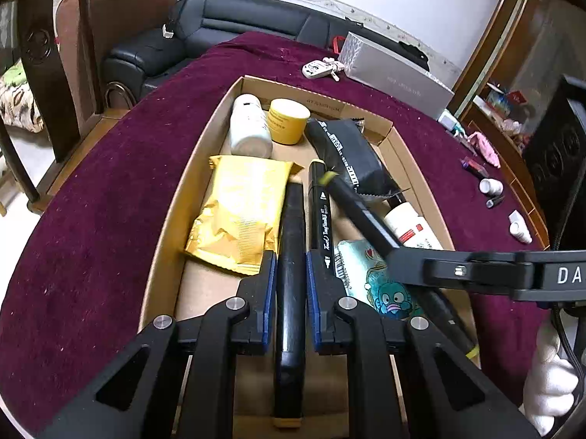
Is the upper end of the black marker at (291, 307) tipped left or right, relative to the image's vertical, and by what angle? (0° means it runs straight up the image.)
2 deg right.
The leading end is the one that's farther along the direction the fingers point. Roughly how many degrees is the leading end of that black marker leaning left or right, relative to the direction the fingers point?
2 deg right.
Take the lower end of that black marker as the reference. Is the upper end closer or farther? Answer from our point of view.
Farther.
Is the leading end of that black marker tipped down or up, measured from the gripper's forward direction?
Up.
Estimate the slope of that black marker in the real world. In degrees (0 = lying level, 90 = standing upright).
1 deg.
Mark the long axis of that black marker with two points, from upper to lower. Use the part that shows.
(294, 180) and (287, 429)
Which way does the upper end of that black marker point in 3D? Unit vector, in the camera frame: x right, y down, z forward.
(0.02, -0.79, 0.61)
